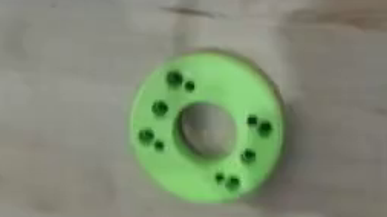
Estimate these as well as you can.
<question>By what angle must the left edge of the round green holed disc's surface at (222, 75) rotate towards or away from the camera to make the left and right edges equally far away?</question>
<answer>turn it 7 degrees towards the camera</answer>
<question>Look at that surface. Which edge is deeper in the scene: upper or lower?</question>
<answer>lower</answer>
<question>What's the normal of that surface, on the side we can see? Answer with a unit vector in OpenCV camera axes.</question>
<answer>x=-0.17, y=0.21, z=-0.96</answer>
